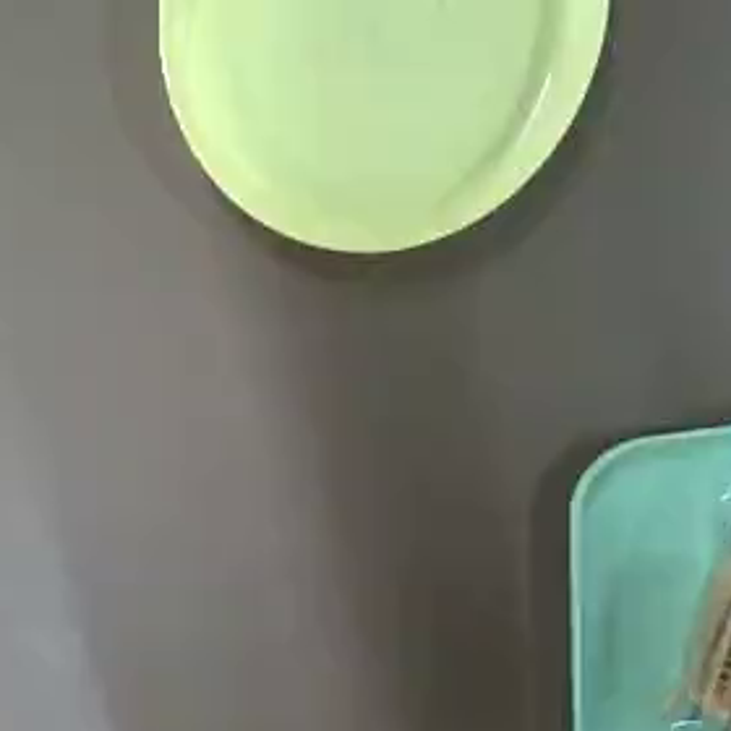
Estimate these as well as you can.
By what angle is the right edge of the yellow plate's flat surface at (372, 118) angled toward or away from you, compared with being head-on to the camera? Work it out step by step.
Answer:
Normal (right, down, forward): (0.20, -0.01, -0.98)
Result: 11° away from me
